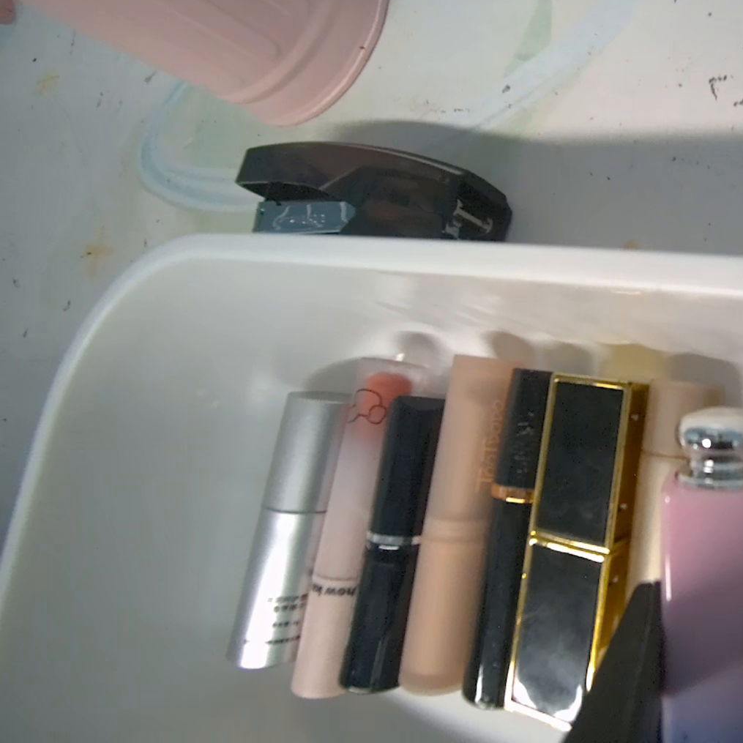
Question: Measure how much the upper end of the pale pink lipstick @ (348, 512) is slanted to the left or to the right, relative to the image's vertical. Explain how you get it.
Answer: Ends: upper (377, 359); lower (313, 699)
Result: 11° right

